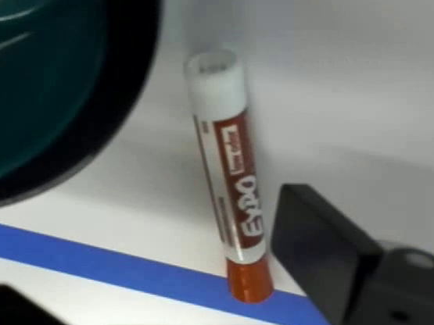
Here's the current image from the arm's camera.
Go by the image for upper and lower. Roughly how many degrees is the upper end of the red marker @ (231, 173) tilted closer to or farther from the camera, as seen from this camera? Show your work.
Ends: upper (208, 51); lower (255, 302)
Axis, lower to upper (right, down, forward): [-0.14, -0.76, -0.64]
Result: 43° closer
